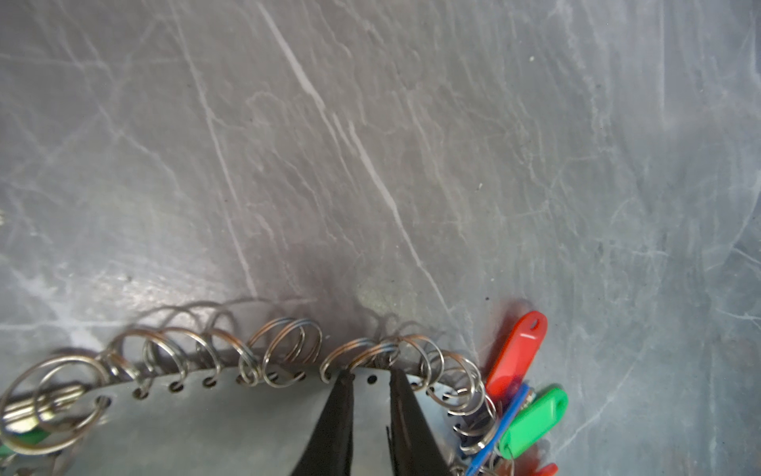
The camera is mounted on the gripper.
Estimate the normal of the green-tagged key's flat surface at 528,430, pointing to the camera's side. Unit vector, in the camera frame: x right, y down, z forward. (0.39, 0.21, -0.90)
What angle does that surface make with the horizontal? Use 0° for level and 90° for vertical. 4 deg.
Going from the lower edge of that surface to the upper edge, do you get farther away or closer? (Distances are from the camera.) Closer.
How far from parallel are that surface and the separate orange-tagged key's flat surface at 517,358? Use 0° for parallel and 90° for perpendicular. 5 deg.
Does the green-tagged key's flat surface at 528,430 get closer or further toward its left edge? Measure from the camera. Closer.
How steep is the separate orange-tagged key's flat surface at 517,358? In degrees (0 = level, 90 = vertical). 1 deg.
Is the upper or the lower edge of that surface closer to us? The upper edge.
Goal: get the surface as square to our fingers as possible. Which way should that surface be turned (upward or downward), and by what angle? Turn it 16 deg downward.
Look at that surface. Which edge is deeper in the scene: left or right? The right edge.
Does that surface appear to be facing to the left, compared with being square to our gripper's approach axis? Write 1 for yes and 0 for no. 0
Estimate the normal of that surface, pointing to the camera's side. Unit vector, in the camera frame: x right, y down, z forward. (0.30, 0.21, -0.93)
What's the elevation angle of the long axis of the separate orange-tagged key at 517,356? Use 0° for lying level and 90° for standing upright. 1 deg.
